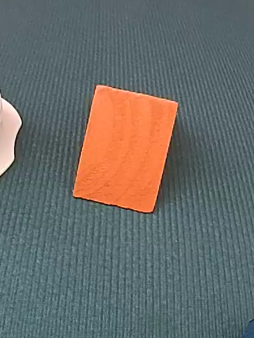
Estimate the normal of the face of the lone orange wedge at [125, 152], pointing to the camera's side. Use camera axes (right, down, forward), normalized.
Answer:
[-0.01, 0.07, -1.00]
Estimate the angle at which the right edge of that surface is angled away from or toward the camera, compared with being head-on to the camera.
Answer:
1° toward the camera
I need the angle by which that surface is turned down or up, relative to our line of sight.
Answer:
2° down
